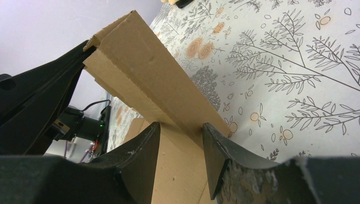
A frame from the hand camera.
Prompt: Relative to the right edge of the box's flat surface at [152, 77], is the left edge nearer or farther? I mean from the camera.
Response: Nearer

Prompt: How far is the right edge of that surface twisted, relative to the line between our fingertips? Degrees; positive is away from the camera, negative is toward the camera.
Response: 41

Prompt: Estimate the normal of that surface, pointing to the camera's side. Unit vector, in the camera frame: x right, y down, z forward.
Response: x=0.64, y=0.01, z=-0.77

